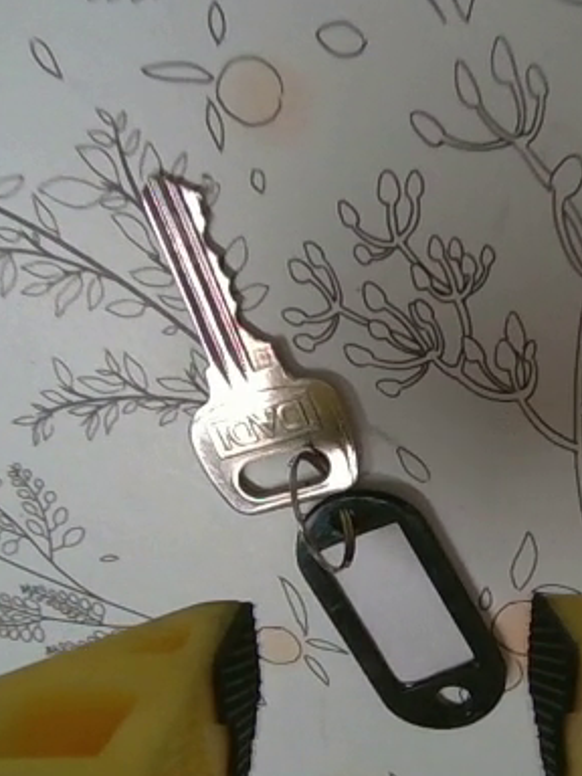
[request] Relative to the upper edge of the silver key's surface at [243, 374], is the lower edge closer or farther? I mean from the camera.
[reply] Farther
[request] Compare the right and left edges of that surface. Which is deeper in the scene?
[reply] The left edge
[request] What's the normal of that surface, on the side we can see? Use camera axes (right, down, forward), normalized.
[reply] (-0.20, 0.37, -0.91)
